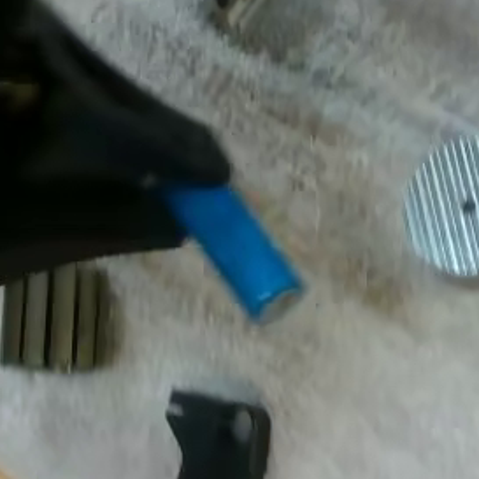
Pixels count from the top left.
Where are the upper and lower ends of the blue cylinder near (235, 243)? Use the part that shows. (182, 177) and (287, 309)
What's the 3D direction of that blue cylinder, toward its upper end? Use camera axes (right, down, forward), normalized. x=-0.55, y=-0.69, z=0.48
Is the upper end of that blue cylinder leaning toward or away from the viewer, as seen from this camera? Away from the viewer.
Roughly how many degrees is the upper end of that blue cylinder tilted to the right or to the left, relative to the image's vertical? 39 deg to the left.
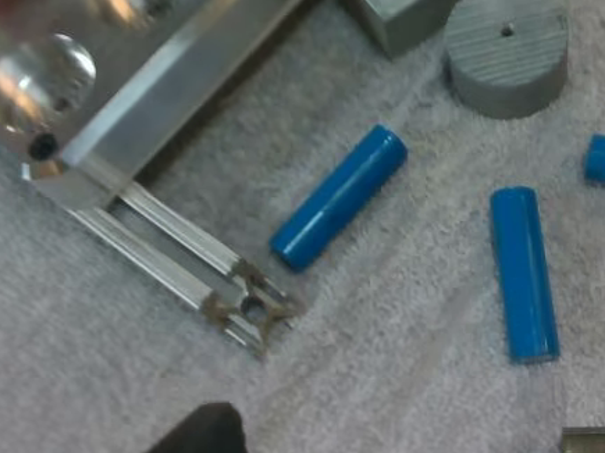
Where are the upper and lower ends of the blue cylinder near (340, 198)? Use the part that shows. (397, 137) and (282, 260)
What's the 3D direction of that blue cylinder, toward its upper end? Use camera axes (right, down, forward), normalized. x=0.67, y=-0.73, z=0.12
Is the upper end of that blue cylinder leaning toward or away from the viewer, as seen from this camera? Away from the viewer.
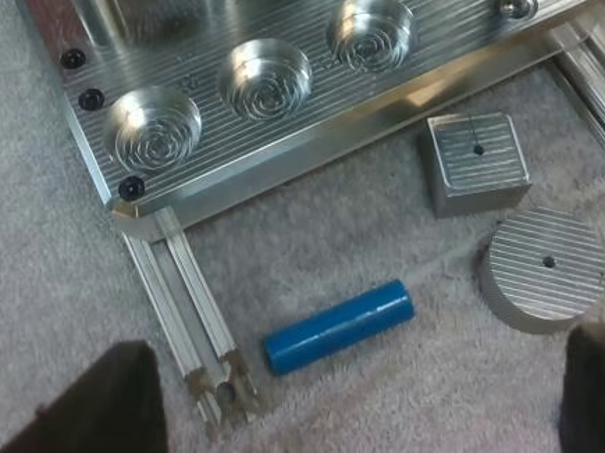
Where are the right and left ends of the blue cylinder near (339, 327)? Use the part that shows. (409, 296) and (268, 359)
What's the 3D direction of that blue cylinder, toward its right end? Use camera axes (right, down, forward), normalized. x=0.92, y=-0.38, z=0.12
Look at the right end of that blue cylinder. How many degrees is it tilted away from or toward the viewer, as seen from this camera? 7 deg away from the viewer.
